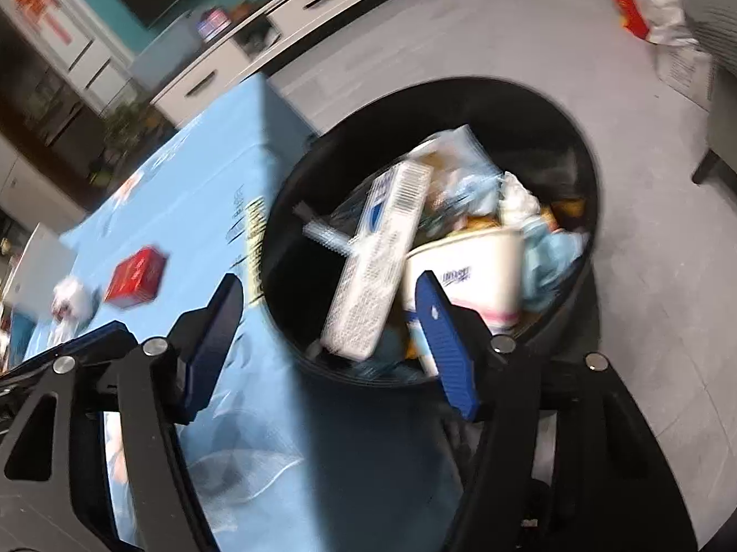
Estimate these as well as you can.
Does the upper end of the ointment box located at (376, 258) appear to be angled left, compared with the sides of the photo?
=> no
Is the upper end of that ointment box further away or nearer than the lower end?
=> further away
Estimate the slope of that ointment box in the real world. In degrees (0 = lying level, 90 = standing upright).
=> 8 degrees
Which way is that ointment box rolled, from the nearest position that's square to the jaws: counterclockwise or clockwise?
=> clockwise
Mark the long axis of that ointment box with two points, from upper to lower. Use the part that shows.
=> (408, 159) and (340, 356)
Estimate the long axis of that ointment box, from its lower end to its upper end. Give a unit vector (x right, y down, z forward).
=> x=0.32, y=-0.94, z=0.14
